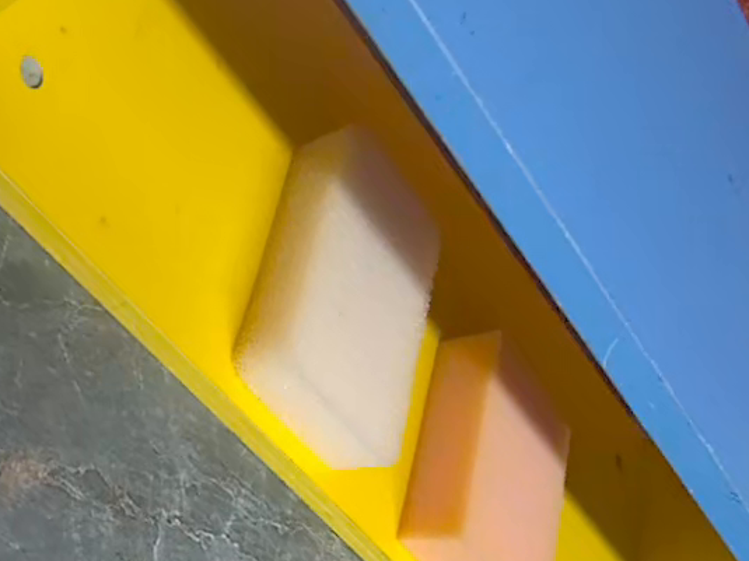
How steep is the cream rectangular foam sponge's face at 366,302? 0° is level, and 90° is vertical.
2 deg

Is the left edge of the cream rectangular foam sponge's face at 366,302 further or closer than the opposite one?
closer

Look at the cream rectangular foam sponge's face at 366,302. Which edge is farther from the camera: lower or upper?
the upper edge

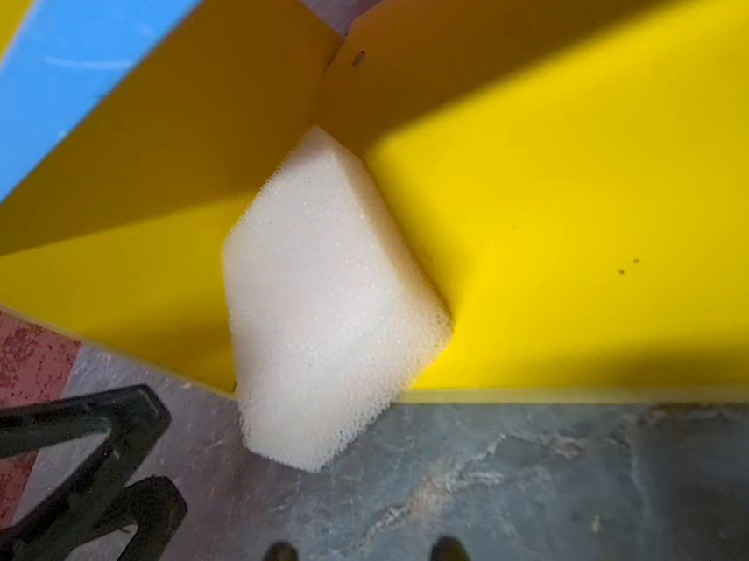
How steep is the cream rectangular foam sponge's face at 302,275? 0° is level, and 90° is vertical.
3 deg

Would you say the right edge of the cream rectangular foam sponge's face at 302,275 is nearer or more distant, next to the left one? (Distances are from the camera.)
nearer

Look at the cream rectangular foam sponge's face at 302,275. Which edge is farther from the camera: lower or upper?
the upper edge

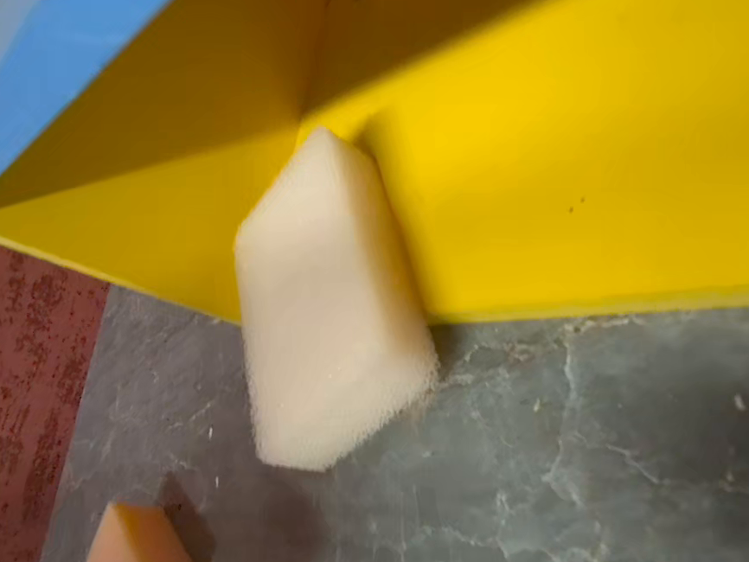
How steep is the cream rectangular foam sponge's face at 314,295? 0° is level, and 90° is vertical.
3 deg

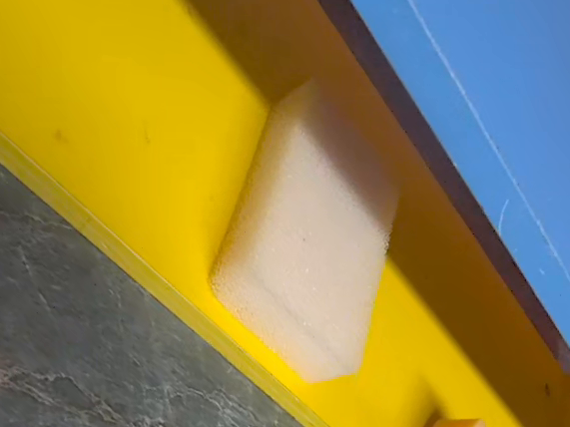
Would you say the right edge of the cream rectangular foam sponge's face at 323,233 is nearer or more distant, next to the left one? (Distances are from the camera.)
more distant

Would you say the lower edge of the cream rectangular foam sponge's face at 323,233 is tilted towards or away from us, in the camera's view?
towards us

